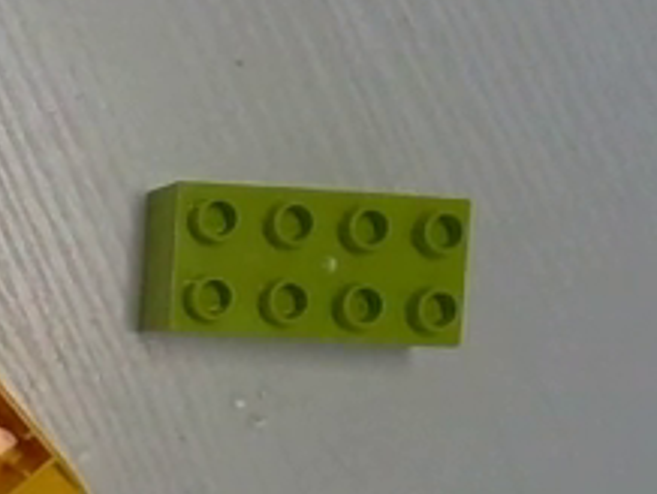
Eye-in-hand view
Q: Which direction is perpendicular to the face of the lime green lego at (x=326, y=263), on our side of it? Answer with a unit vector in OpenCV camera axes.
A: (0.42, -0.07, -0.90)
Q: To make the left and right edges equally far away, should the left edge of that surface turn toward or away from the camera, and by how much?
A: Turn it away from the camera by 25 degrees
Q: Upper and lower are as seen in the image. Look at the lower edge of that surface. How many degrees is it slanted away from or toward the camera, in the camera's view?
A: Toward by 4 degrees
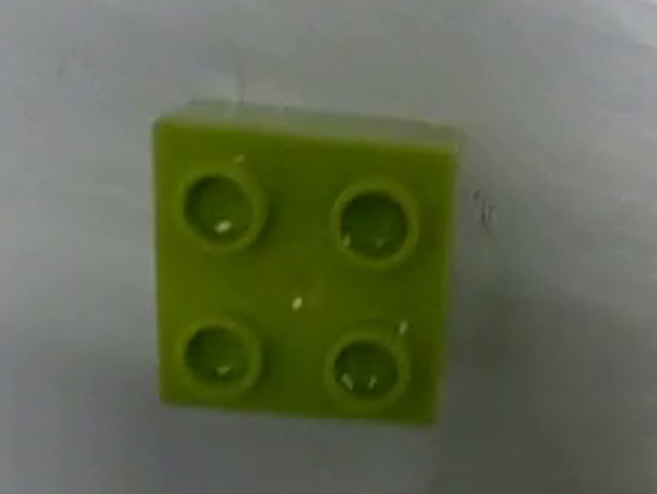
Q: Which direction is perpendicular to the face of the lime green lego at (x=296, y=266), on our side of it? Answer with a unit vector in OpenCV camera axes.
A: (-0.14, 0.20, -0.97)
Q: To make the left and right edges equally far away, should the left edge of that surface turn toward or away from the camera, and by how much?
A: Turn it toward the camera by 10 degrees
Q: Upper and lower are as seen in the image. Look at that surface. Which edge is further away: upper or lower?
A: Lower
